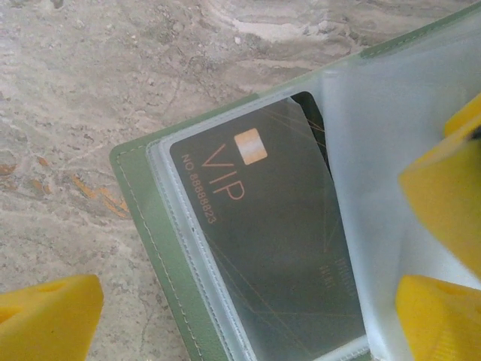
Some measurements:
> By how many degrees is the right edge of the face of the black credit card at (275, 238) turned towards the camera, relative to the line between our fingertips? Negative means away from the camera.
-2
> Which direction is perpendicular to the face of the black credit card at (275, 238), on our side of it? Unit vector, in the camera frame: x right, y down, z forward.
(0.01, -0.08, -1.00)
